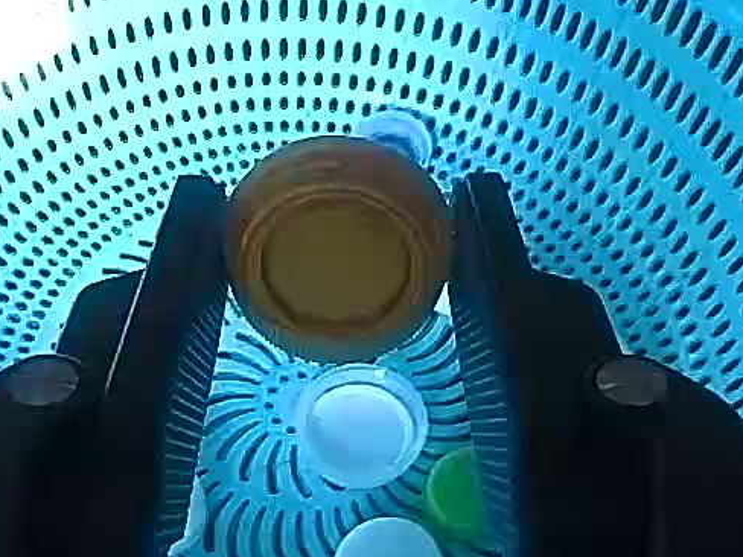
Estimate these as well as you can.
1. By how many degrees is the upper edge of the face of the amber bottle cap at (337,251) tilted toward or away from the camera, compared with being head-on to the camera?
toward by 6°
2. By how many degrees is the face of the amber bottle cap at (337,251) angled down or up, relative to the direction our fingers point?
up by 27°
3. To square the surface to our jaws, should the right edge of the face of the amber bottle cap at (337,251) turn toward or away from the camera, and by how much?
turn it away from the camera by 1°
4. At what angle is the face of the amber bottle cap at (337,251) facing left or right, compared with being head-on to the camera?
right by 1°
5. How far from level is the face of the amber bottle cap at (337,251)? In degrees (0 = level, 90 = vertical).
37°
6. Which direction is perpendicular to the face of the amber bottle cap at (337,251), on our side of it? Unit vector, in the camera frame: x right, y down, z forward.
x=0.05, y=0.13, z=-0.99
